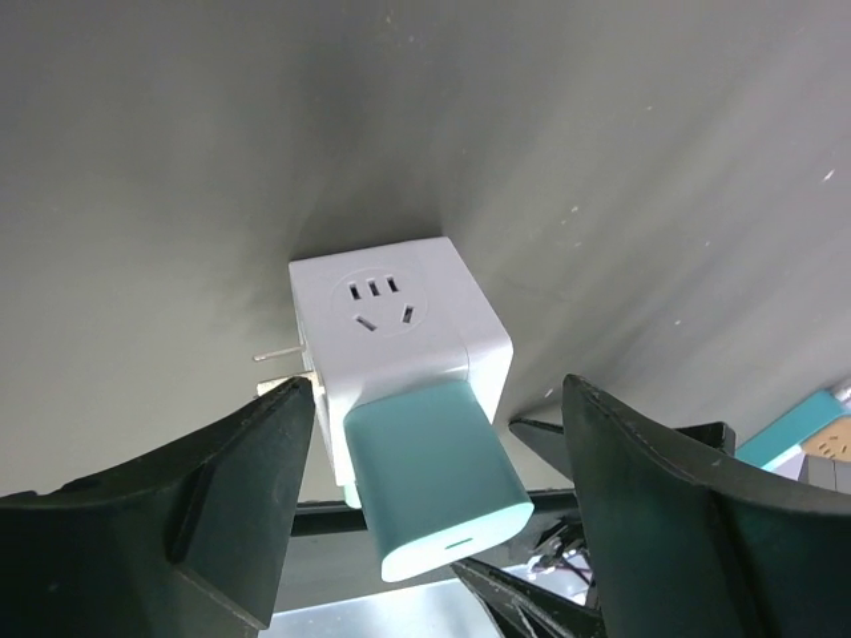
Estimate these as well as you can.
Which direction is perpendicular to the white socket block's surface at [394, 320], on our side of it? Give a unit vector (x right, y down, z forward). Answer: [0.08, -0.68, -0.73]
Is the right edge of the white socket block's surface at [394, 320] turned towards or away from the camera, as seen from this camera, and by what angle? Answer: away from the camera by 3°
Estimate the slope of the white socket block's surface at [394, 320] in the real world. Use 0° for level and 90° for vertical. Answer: 89°
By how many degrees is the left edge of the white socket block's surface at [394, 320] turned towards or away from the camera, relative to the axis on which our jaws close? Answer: towards the camera by 6°
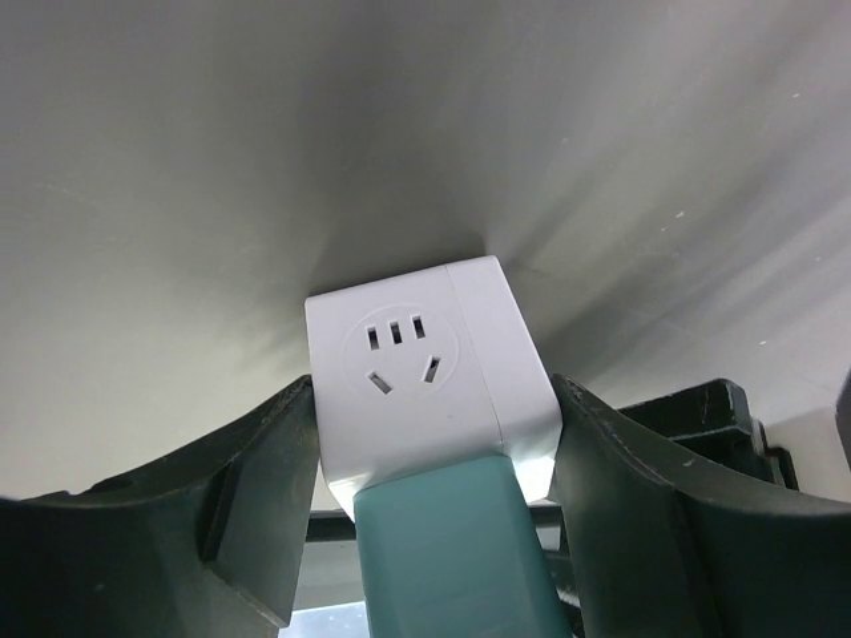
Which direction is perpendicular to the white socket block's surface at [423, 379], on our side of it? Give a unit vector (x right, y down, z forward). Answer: [-0.08, -0.59, -0.81]
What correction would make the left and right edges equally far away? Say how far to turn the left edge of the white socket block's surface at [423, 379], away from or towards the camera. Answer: turn it towards the camera by 6°
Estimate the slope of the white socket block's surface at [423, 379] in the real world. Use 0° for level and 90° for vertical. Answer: 88°
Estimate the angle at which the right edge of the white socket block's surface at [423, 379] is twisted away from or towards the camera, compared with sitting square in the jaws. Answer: towards the camera by 3°
